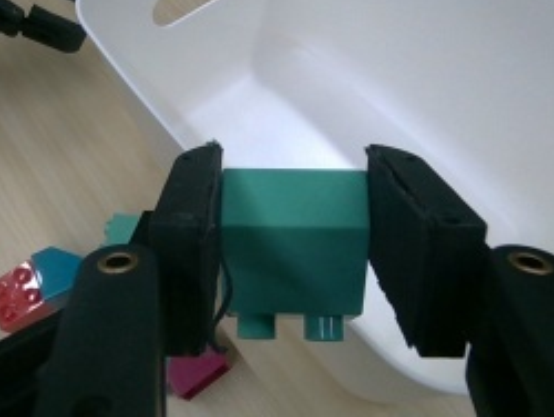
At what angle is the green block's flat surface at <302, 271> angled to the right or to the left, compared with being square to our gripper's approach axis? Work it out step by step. Normal (right, down, forward): (-0.01, 0.38, -0.92)
Fingers: (-0.05, -0.42, 0.91)
Result: 4 degrees left
